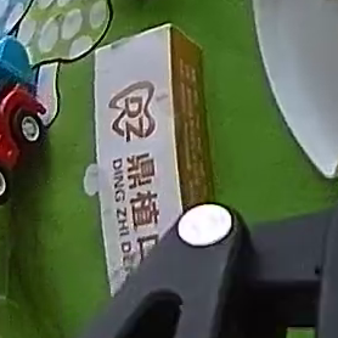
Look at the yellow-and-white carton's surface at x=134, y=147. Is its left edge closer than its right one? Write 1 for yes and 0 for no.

0

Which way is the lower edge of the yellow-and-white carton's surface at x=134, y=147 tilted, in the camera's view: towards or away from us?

towards

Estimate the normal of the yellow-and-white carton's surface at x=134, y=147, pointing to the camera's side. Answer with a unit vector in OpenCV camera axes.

[-0.61, -0.27, -0.75]

